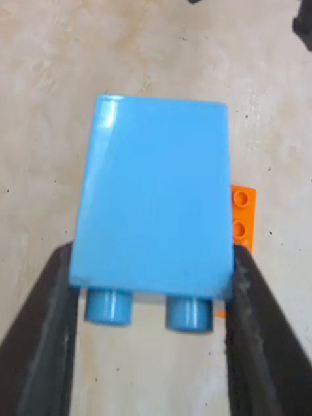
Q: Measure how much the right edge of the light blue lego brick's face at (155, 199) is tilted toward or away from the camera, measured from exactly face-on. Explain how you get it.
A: Normal (right, down, forward): (0.02, -0.26, -0.97)
Result: 1° away from the camera.
